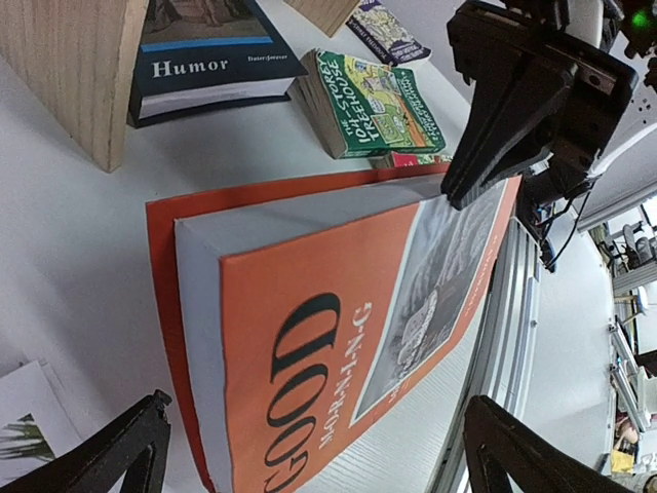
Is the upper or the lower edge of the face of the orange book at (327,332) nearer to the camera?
Upper.
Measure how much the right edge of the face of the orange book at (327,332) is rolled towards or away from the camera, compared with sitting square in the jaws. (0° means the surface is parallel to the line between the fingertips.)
44 degrees away.
